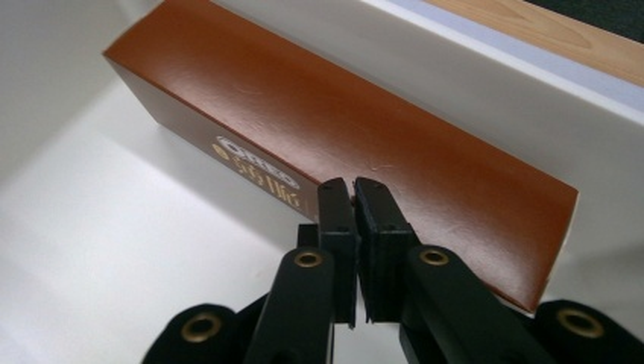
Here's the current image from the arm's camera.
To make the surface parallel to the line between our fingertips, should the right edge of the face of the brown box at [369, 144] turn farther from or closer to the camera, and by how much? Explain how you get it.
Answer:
Normal (right, down, forward): (0.00, -0.37, -0.93)
Line between the fingertips: (1.00, 0.01, 0.01)
Result: Turn it farther from the camera by 1 degree.
